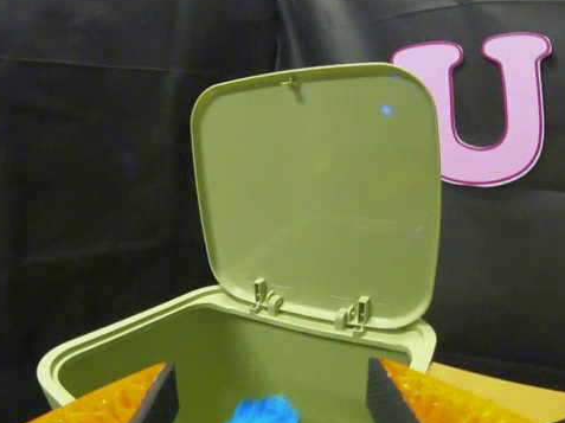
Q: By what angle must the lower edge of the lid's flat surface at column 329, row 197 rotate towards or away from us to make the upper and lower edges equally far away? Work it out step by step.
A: Normal (right, down, forward): [-0.54, 0.21, -0.81]
Result: turn it 11° towards us
